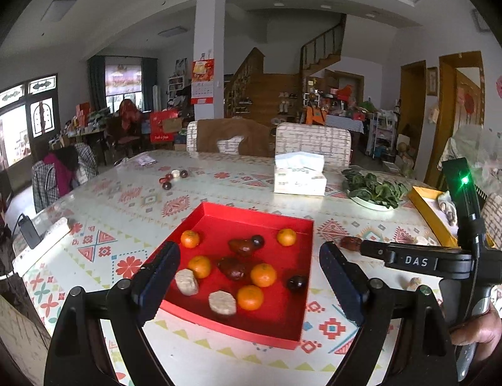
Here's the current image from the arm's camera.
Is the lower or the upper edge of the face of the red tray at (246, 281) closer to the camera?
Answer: the lower edge
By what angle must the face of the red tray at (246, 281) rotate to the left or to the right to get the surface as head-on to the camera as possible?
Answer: 0 degrees
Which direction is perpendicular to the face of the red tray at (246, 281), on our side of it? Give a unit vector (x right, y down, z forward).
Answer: [0.01, -0.88, -0.47]
